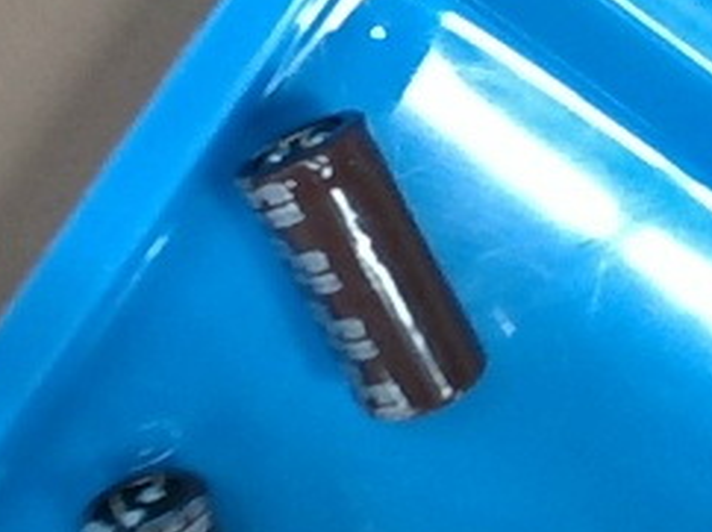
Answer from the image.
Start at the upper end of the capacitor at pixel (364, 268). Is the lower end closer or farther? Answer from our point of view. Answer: Farther.
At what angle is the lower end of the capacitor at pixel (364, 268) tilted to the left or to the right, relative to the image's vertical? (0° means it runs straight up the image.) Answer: 29° right.
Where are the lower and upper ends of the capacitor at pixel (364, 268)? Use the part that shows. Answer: (442, 407) and (289, 134)
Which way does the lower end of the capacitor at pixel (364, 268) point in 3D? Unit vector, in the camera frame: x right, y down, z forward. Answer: x=0.46, y=0.85, z=0.26
